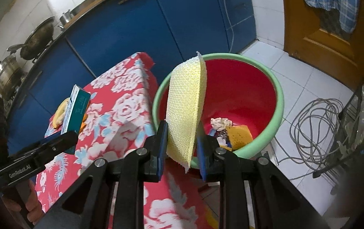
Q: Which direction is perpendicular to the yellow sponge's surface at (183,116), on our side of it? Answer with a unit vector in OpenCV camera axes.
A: [-0.66, 0.07, -0.74]
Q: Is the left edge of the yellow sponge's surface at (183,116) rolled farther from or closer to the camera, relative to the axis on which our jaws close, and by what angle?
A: farther by 42 degrees
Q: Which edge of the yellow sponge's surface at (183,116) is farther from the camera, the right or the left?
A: left
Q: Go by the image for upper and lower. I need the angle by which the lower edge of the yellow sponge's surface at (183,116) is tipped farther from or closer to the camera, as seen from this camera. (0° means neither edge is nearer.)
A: farther by 6 degrees
